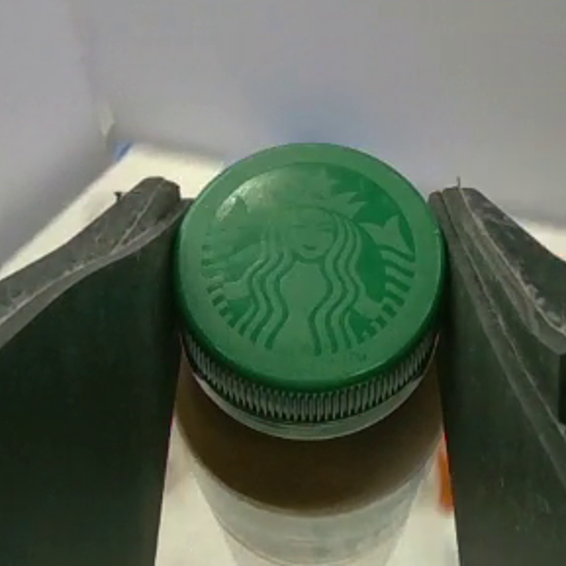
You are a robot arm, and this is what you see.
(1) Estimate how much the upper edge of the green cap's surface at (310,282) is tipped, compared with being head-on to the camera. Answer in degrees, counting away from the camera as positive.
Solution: 24
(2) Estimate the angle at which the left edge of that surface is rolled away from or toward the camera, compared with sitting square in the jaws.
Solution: Away by 1°
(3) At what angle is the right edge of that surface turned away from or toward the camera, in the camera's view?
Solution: Toward by 2°
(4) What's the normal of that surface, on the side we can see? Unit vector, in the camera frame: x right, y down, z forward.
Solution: [-0.05, -0.41, -0.91]
